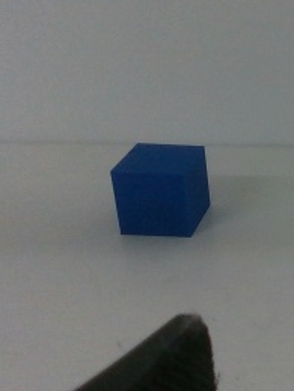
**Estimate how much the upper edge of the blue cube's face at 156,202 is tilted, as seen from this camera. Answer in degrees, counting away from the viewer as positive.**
-31

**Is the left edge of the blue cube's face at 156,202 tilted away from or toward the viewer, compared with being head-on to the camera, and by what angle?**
20° away from the viewer

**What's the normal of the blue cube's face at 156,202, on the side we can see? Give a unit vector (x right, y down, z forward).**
[-0.31, 0.48, -0.82]

